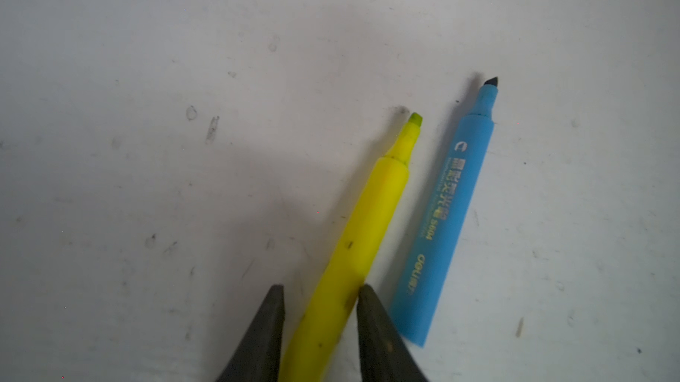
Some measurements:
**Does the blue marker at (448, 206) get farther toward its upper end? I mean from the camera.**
yes

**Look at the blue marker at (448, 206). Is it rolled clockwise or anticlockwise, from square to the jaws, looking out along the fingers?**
clockwise

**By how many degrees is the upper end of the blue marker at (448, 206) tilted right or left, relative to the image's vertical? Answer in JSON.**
{"direction": "right", "degrees": 19}

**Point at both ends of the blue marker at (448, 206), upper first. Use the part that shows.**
(493, 77) and (403, 335)

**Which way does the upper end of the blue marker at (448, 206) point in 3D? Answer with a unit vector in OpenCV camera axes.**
(0.44, -0.89, 0.14)

